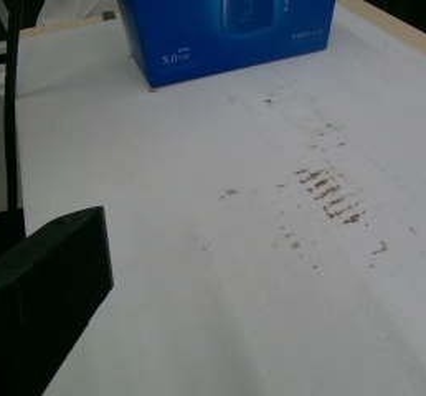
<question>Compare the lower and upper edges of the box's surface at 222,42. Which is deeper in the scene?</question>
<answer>The lower edge</answer>
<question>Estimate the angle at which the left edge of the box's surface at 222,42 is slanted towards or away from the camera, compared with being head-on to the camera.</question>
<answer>Towards the camera by 23 degrees</answer>
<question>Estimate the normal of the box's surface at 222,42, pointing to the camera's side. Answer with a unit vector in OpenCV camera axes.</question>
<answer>[0.35, 0.67, -0.66]</answer>
